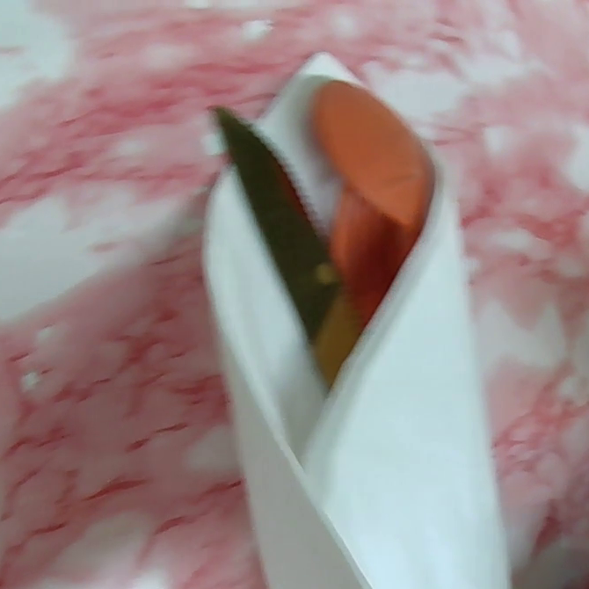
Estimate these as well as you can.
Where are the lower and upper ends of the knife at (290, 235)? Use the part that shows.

(357, 373) and (228, 102)

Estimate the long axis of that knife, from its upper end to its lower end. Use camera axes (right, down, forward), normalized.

(0.45, 0.89, 0.09)

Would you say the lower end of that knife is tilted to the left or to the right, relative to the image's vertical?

right

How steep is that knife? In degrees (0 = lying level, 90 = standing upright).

3 degrees

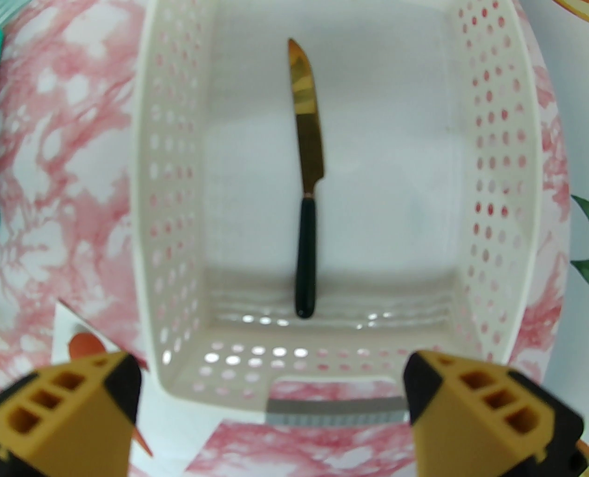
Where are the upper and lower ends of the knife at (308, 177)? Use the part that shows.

(303, 38) and (307, 318)

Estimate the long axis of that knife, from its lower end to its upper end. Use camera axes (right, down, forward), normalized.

(0.00, -0.99, -0.11)

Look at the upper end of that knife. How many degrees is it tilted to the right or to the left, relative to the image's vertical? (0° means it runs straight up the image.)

1 degree left

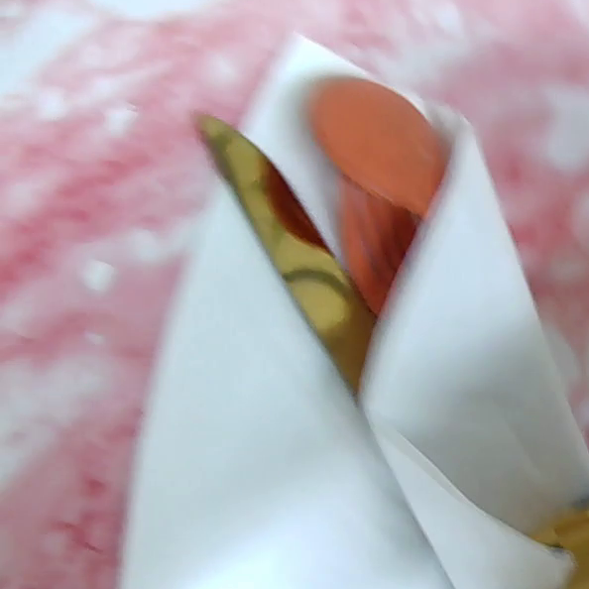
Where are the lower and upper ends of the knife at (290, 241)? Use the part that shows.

(378, 379) and (213, 106)

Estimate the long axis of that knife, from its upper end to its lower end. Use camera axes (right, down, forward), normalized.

(0.56, 0.82, 0.05)

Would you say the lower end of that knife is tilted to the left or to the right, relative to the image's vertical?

right

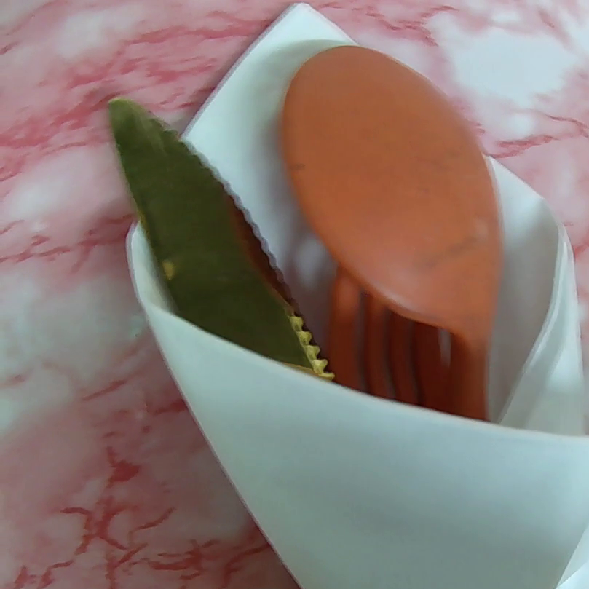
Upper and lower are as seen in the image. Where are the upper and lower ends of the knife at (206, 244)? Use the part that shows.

(113, 99) and (317, 390)

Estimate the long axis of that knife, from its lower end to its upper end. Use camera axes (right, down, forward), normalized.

(-0.61, -0.78, 0.13)

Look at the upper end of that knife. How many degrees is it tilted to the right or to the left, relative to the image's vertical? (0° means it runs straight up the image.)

35 degrees left

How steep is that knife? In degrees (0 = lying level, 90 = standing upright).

22 degrees

